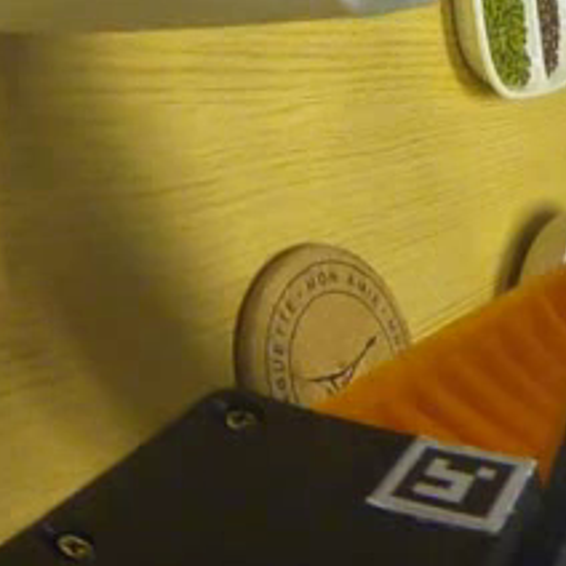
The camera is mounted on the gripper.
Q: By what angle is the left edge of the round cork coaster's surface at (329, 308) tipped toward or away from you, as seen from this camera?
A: toward me by 54°
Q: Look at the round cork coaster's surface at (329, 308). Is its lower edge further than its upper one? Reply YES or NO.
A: NO
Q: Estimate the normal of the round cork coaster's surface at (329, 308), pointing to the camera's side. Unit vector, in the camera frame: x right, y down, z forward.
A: [0.77, -0.09, -0.63]
